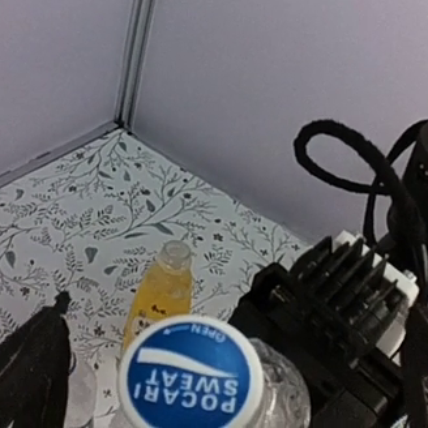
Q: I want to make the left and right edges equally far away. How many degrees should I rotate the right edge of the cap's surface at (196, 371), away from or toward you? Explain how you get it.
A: Normal (right, down, forward): (-0.05, -0.53, -0.85)
Result: turn it away from me by 5 deg
